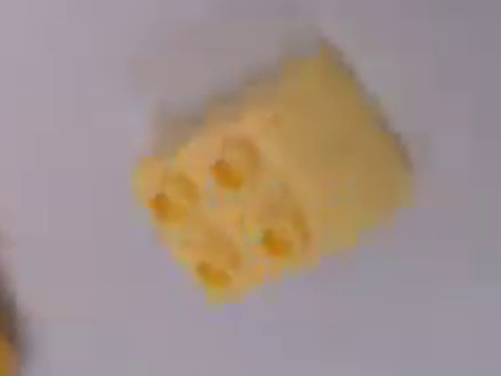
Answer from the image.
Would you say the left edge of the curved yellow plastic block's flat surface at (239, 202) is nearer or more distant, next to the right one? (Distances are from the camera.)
more distant
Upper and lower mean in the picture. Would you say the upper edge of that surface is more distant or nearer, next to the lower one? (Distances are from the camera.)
nearer
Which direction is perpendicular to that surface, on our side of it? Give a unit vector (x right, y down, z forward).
x=-0.23, y=0.36, z=-0.90
